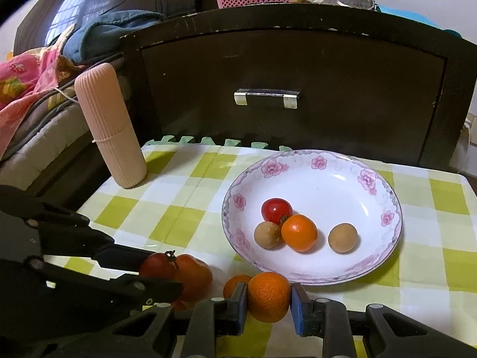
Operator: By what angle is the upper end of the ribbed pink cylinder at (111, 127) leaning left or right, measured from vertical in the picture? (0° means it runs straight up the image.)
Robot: Left by 19 degrees
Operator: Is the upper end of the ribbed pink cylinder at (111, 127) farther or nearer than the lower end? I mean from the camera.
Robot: Nearer
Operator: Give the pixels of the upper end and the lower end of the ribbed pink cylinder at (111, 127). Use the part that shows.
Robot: (93, 67) and (134, 186)
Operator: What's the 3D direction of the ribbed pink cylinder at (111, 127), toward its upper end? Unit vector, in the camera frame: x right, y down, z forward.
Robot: x=-0.08, y=-0.78, z=-0.62
